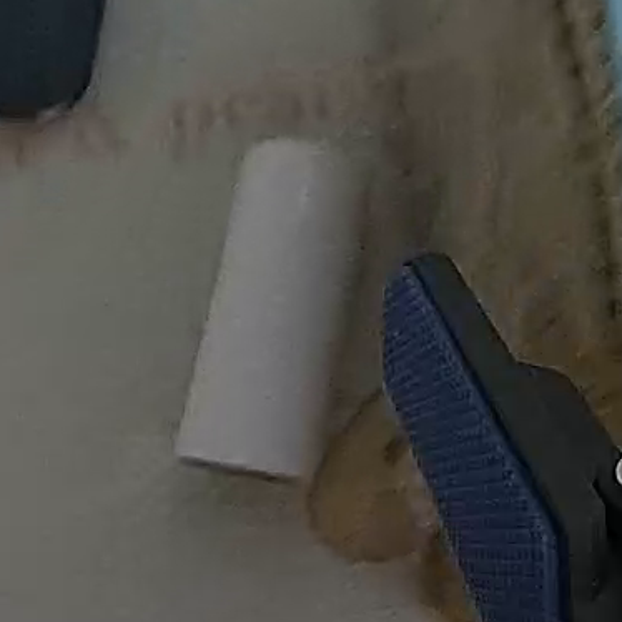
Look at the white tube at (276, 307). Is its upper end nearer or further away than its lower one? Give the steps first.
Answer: Ends: upper (305, 140); lower (244, 473)
Axis, lower to upper (right, down, forward): [0.15, -0.96, 0.22]
Result: Further away.
